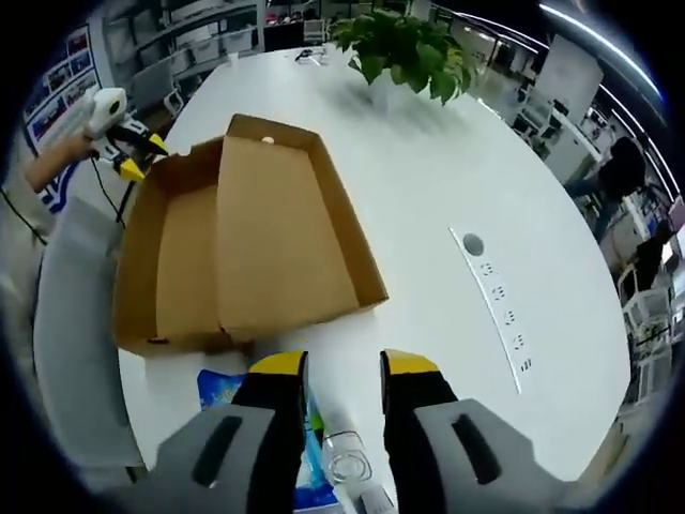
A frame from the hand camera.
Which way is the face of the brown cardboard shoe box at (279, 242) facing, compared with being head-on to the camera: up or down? up
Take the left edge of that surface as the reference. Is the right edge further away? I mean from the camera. yes
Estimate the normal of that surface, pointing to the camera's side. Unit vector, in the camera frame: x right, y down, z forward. [0.53, -0.51, -0.67]
